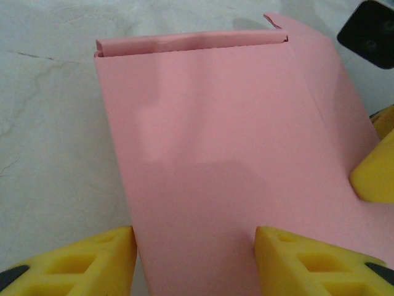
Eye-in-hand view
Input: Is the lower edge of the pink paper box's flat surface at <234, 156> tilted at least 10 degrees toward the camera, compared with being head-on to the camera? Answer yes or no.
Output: Yes.
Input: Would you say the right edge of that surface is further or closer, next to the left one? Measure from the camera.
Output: Further.
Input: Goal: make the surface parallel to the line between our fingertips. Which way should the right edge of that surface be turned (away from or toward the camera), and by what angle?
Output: Turn it toward the camera by 14 degrees.
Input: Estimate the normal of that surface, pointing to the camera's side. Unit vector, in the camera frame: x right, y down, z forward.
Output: (0.25, -0.35, -0.90)
